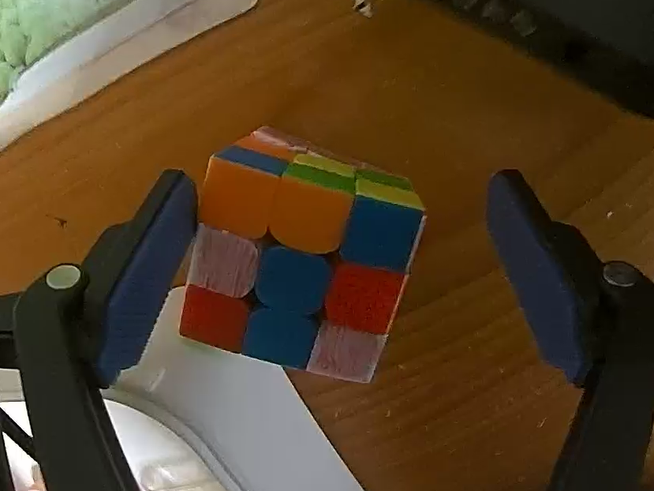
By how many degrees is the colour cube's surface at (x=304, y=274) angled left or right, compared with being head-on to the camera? 6 degrees left
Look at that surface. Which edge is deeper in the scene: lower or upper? the lower edge
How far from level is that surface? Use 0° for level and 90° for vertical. 1 degree
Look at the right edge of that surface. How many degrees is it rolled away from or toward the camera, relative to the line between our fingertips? 2 degrees toward the camera
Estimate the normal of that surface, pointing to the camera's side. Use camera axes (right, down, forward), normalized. x=-0.05, y=0.34, z=-0.94
